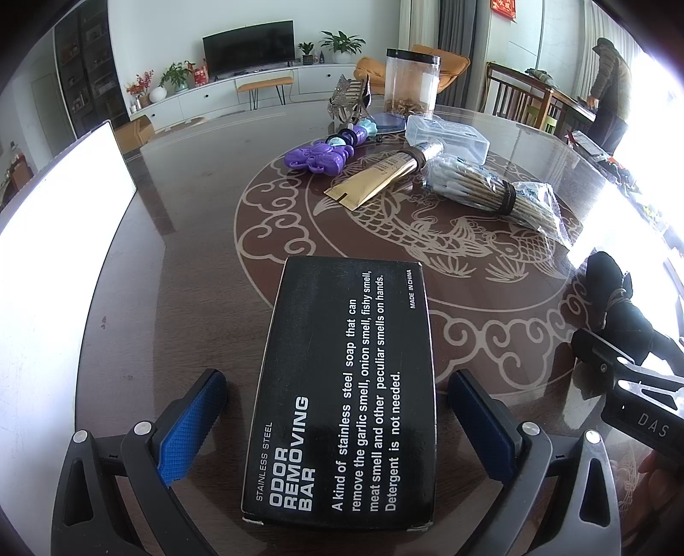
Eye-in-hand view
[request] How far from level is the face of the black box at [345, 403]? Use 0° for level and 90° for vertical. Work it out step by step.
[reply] Normal (right, down, forward): (0.02, -0.64, -0.77)
Up: (0.01, -0.63, -0.78)
Result: 1 deg
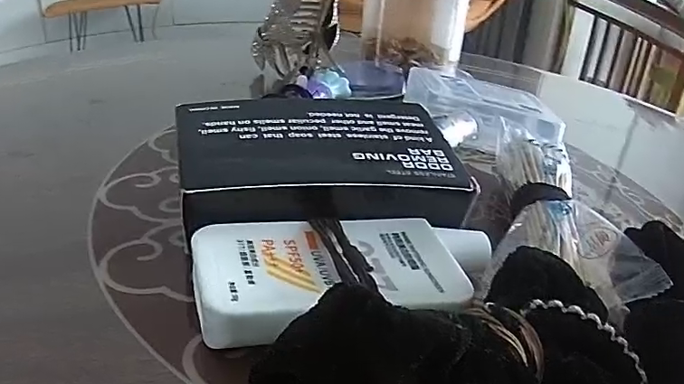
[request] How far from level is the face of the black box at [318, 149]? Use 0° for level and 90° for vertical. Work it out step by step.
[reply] Normal (right, down, forward): (0.14, -0.76, -0.63)
Up: (0.13, -0.88, -0.46)
Result: 12 deg
